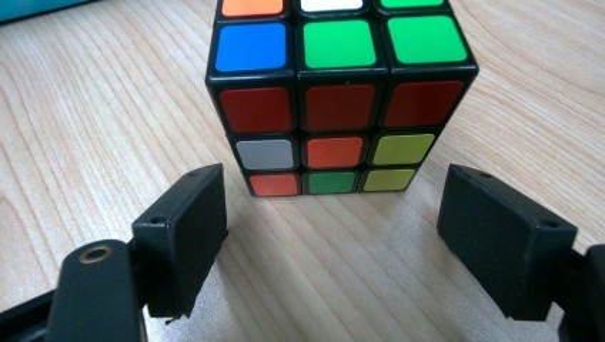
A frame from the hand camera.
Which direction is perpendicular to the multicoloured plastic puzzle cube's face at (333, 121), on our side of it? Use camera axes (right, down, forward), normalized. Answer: (0.04, 0.87, -0.49)
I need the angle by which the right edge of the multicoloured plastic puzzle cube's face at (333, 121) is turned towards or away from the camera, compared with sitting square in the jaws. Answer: Away from the camera by 2°
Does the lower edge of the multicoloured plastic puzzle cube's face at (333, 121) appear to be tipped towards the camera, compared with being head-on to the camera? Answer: No
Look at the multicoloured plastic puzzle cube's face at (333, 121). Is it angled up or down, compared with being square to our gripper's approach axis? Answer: Down
